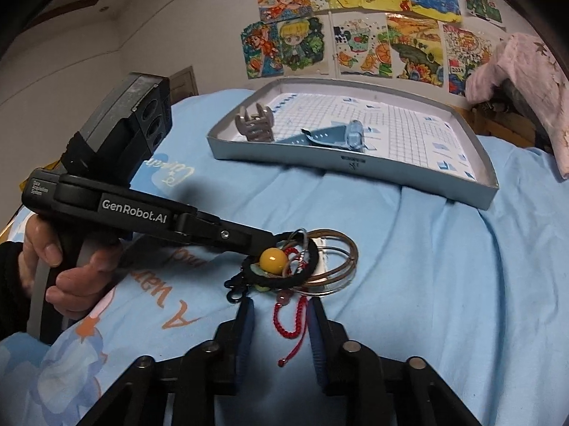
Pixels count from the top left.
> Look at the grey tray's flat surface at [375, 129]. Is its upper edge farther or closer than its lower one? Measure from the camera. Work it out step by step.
Normal (right, down, forward): x=-0.09, y=-0.67, z=-0.74
Result: Farther.
